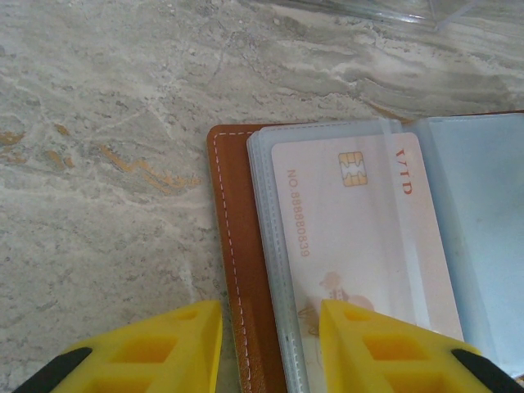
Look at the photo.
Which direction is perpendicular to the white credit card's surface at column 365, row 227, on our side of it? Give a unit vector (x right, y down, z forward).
[0.18, -0.17, -0.97]
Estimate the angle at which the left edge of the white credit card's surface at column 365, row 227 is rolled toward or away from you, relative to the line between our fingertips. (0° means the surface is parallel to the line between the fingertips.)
12° toward
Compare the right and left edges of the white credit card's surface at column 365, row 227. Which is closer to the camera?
left
